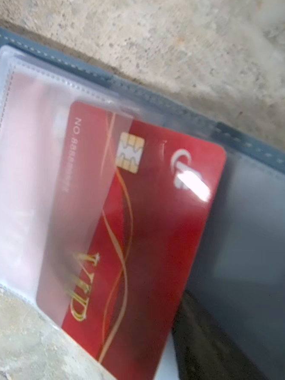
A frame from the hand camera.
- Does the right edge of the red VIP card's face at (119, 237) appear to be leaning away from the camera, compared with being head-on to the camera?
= no
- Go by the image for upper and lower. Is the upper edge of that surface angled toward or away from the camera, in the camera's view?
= toward the camera
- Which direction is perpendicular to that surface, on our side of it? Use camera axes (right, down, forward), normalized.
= x=-0.36, y=0.24, z=-0.90
